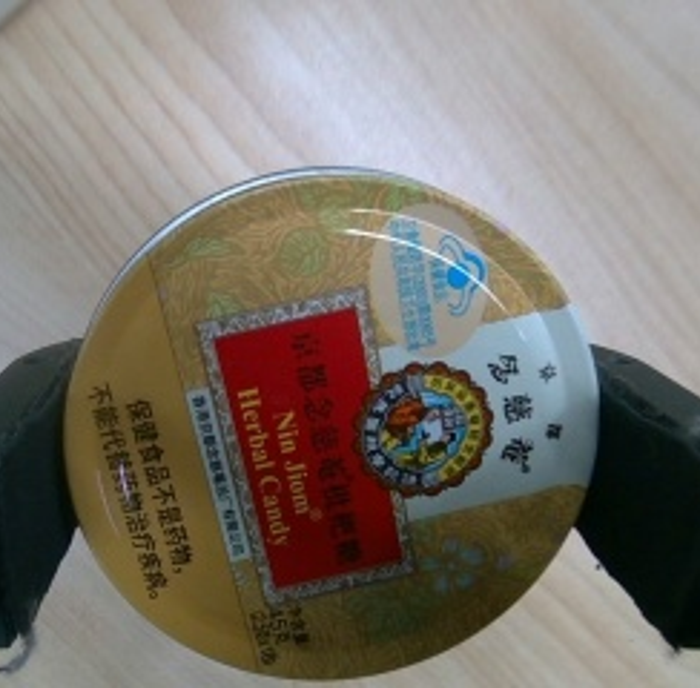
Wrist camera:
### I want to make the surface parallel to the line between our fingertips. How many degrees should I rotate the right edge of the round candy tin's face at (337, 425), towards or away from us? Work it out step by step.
Normal (right, down, forward): [0.18, 0.23, -0.96]
Line between the fingertips: [0.99, 0.01, 0.14]
Result: turn it 3 degrees towards us

